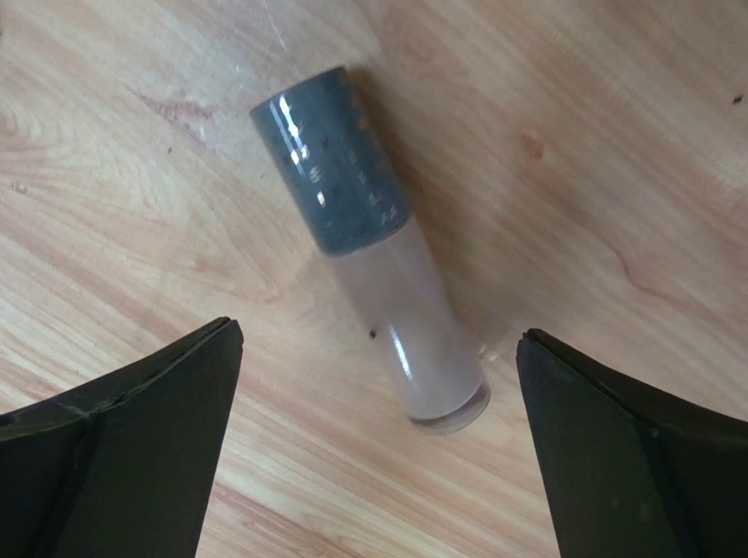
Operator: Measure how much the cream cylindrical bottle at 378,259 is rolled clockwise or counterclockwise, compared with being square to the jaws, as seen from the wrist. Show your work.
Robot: Ends: upper 294,86; lower 461,428
Axis, lower to upper (right, down, forward): x=-0.42, y=-0.84, z=-0.34
Fingers: x=0.01, y=-0.77, z=0.63
Result: CCW by 27 deg
